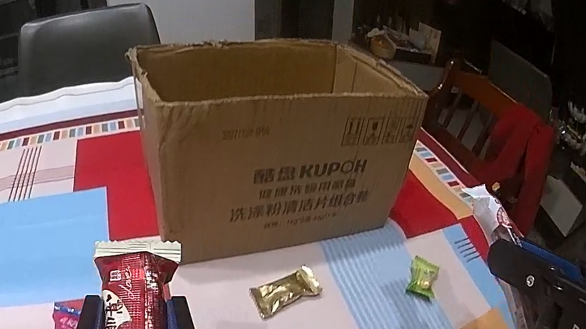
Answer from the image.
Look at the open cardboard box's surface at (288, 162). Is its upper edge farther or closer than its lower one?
Closer.

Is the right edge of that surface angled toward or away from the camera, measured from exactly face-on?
Away.

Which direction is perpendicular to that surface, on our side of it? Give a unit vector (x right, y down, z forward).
(0.41, 0.56, -0.72)

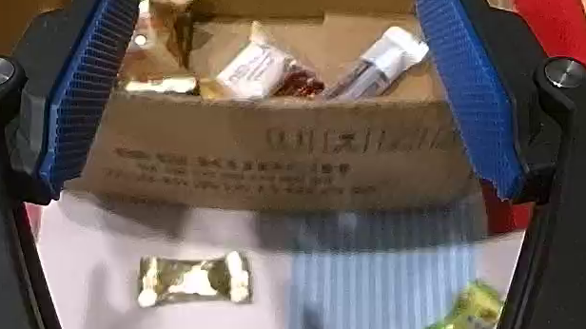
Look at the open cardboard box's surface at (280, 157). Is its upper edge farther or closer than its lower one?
Closer.

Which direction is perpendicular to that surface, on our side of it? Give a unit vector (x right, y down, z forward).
(-0.04, 0.94, -0.34)

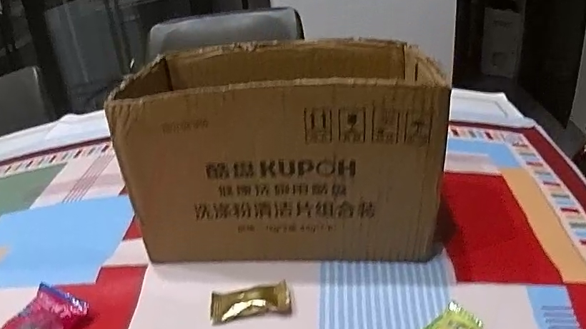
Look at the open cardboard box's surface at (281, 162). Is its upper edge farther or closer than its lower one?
Closer.

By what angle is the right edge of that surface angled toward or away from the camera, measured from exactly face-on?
6 degrees toward.

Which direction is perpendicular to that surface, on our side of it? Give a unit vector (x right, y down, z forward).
(-0.07, 0.47, -0.88)

